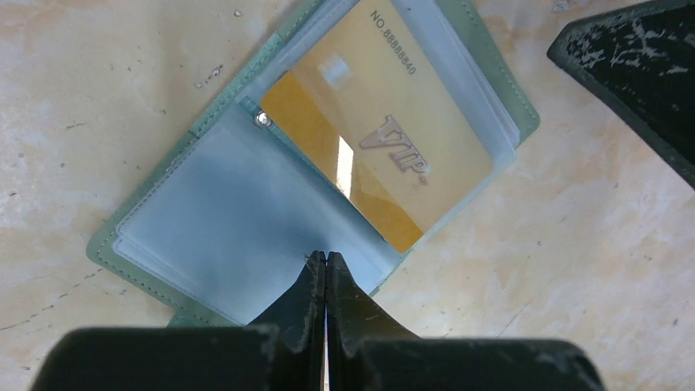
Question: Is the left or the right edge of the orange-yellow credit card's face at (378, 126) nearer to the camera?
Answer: The left edge.

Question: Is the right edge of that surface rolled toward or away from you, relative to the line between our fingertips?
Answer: Away from me.

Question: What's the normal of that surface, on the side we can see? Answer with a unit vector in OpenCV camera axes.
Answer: (0.33, 0.25, -0.91)

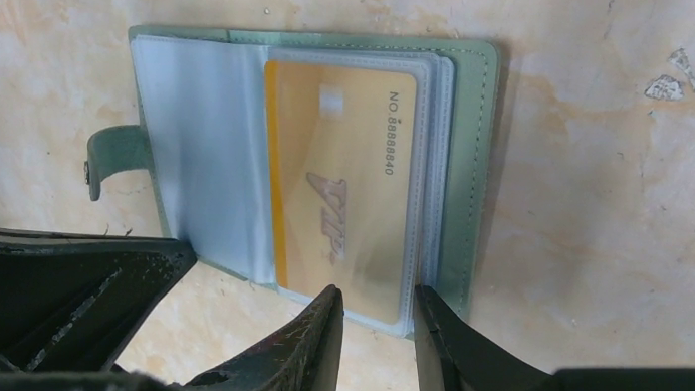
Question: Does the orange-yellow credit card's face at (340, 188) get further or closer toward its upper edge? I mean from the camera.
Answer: Closer.

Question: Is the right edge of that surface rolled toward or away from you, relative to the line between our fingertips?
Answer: Toward me.

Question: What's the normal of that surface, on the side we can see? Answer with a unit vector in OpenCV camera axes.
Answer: (-0.55, 0.25, -0.80)

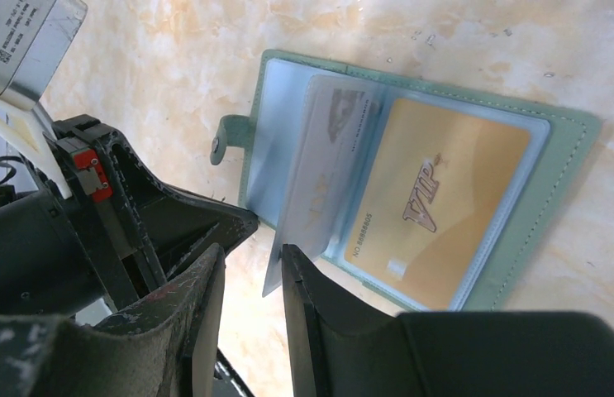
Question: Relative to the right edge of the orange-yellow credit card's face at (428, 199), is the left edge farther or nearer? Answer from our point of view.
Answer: Farther.

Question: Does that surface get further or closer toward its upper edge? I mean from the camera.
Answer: Closer.

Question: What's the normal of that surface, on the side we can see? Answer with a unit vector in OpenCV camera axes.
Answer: (-0.58, 0.15, -0.80)

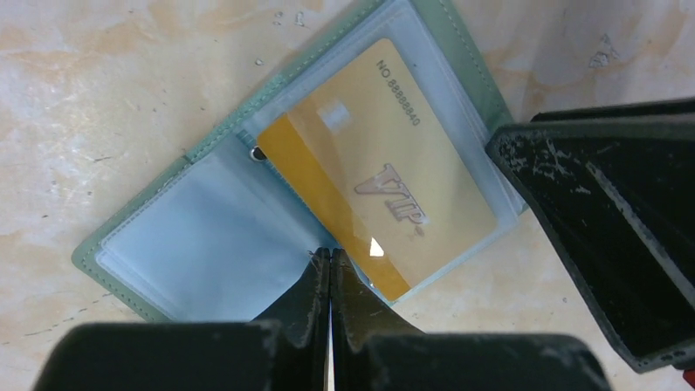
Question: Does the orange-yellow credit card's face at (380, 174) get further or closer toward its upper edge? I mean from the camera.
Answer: Closer.

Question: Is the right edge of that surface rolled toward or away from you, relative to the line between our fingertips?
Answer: Away from me.

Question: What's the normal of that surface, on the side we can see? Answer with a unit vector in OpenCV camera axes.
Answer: (0.20, 0.27, -0.94)

